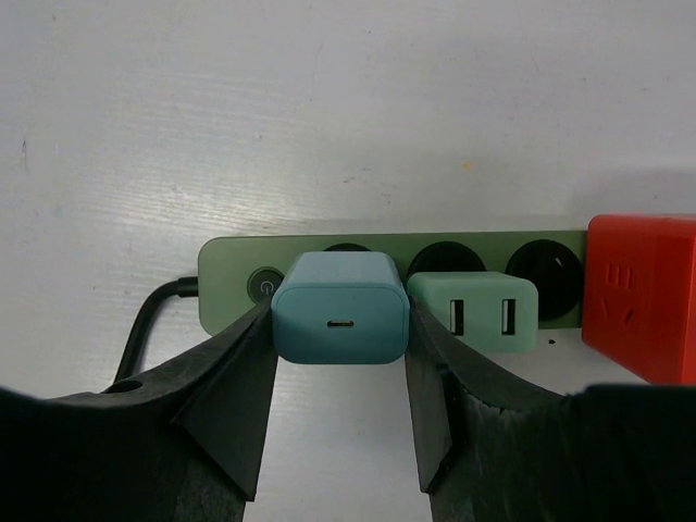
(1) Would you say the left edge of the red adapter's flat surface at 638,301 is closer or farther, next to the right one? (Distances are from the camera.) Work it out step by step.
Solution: Normal (right, down, forward): [-1.00, -0.02, -0.04]
Result: farther
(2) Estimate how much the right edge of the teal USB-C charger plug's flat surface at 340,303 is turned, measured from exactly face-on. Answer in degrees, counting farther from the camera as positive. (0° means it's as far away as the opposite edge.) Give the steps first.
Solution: Normal (right, down, forward): [-0.06, 0.13, -0.99]
Result: -4
